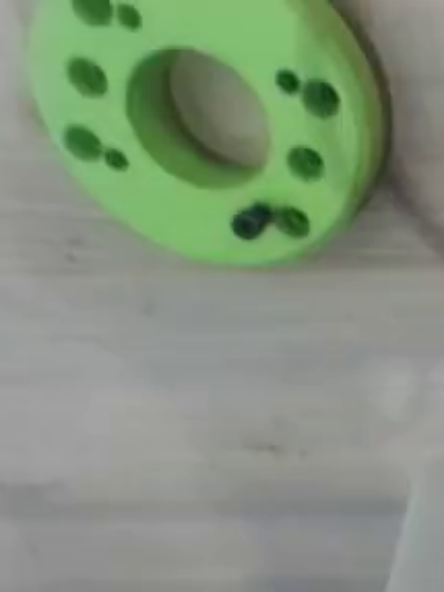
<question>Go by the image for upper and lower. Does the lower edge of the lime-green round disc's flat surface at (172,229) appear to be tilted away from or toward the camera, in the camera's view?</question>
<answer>Away</answer>
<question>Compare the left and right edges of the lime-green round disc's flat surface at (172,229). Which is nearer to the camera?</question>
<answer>Right</answer>
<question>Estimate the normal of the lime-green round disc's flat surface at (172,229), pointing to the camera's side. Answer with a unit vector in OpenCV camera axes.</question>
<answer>[-0.41, 0.47, -0.78]</answer>
